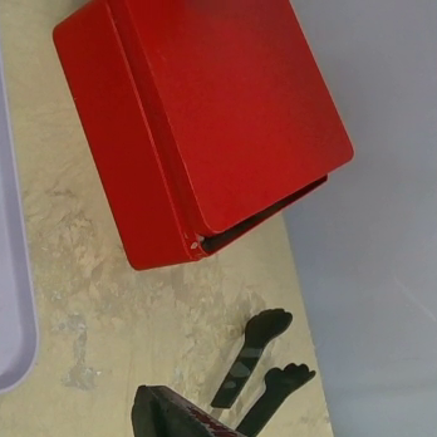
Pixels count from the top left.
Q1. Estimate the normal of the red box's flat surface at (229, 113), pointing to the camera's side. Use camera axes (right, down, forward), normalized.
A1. x=0.79, y=-0.24, z=-0.57

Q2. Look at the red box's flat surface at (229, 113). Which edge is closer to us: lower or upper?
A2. the lower edge

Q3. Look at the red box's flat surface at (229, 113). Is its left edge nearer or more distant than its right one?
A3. nearer

